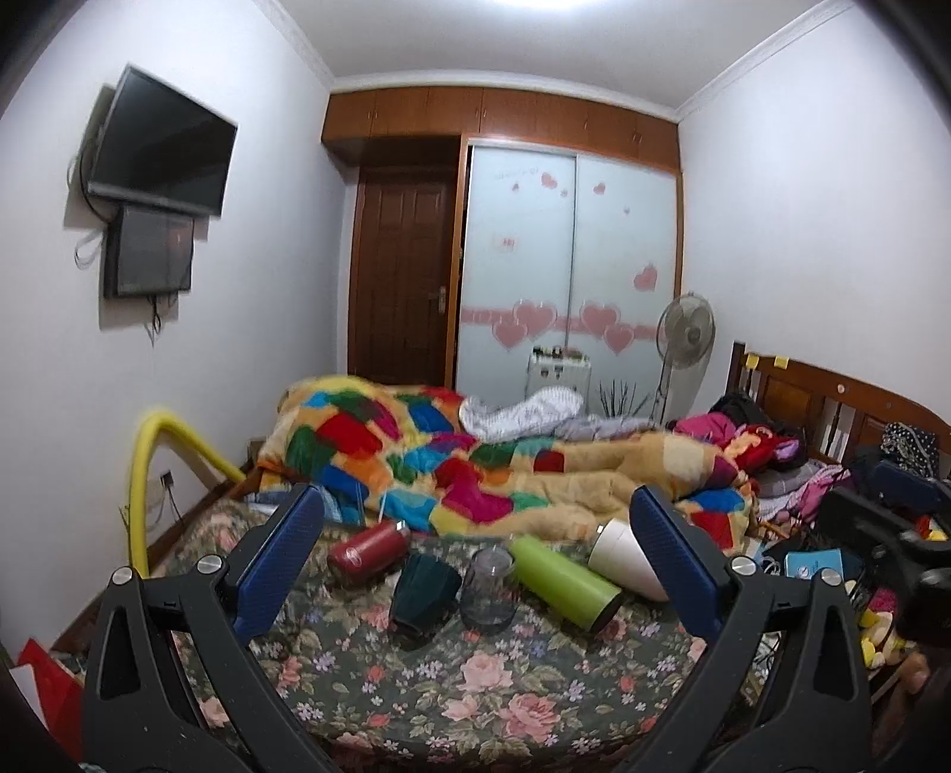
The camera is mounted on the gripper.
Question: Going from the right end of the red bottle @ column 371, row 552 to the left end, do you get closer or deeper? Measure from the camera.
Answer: Closer

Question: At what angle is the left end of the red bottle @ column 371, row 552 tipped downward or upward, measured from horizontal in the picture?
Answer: 30 degrees downward

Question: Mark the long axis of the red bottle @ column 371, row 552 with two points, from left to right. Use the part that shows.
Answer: column 332, row 574 and column 410, row 529

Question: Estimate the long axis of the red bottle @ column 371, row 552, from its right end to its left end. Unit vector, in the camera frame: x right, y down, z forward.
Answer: x=-0.58, y=0.17, z=-0.80

